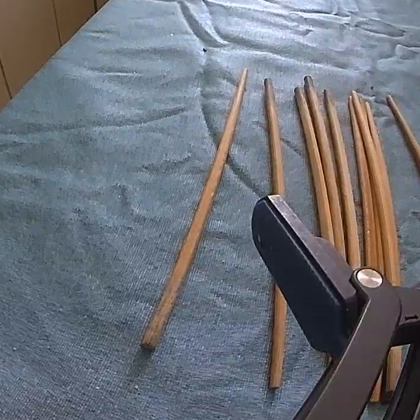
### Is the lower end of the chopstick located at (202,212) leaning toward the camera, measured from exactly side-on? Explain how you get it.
Ends: lower (144,349); upper (245,69)
Axis, upper to lower (right, down, forward): [-0.25, 0.77, -0.58]
Result: Yes

